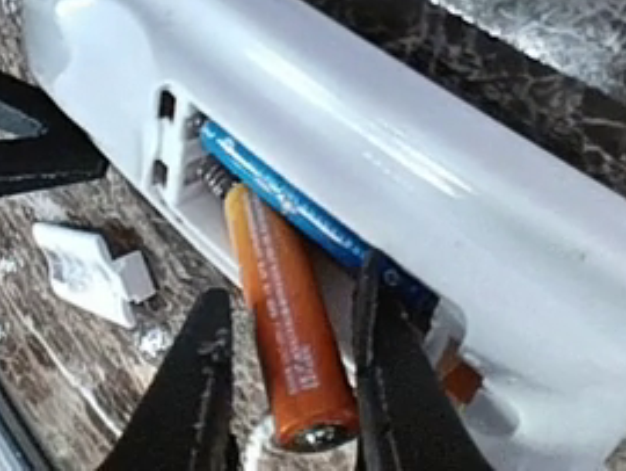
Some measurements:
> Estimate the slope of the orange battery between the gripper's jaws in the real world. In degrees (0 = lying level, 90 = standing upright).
30 degrees
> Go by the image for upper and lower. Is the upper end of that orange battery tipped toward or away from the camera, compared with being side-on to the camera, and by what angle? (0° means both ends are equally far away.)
Away from the camera by 34 degrees
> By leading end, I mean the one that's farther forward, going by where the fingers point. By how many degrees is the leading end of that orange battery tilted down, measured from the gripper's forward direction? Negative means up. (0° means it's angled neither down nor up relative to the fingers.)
-2
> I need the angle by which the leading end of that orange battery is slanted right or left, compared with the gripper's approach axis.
Left by 14 degrees
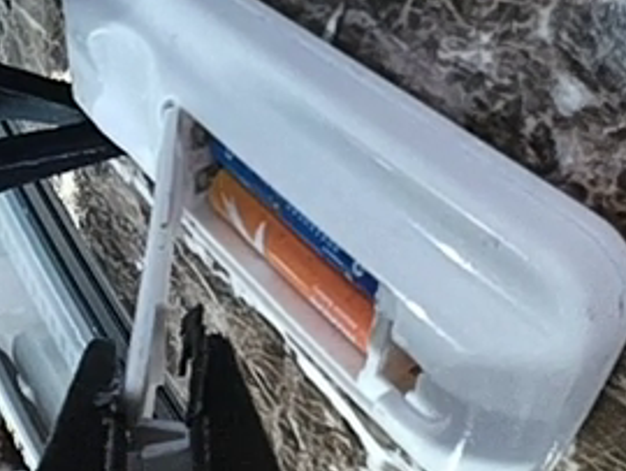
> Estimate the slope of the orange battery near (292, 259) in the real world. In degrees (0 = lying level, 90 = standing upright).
1 degree
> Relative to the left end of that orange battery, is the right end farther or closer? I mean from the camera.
Closer
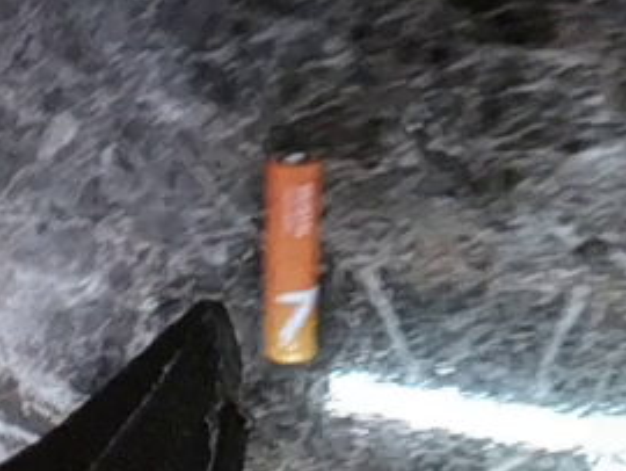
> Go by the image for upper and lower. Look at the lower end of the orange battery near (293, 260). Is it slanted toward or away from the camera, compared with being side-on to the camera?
Away from the camera
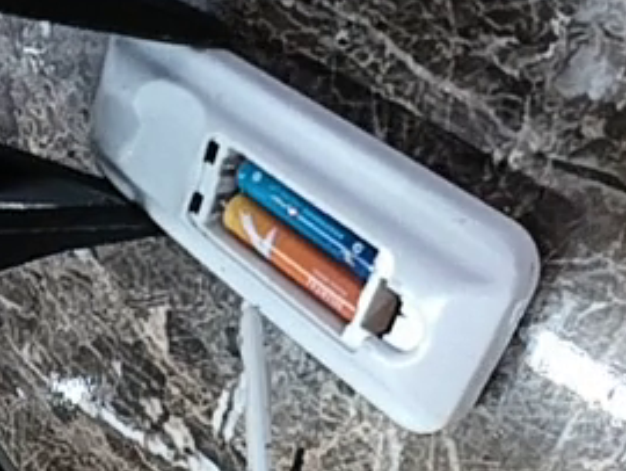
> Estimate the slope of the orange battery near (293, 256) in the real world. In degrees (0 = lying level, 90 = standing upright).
1 degree
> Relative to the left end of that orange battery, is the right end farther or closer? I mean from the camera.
Closer
